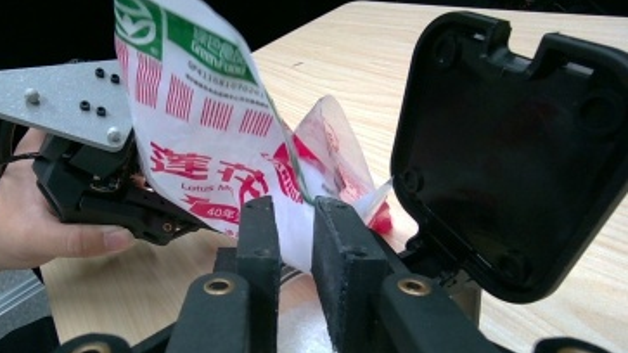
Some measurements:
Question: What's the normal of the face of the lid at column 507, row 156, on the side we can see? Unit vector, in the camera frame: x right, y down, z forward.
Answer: (-0.92, 0.19, -0.33)

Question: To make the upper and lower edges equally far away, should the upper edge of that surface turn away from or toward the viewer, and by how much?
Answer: turn it 13 degrees away from the viewer

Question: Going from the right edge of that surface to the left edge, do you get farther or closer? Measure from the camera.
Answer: farther

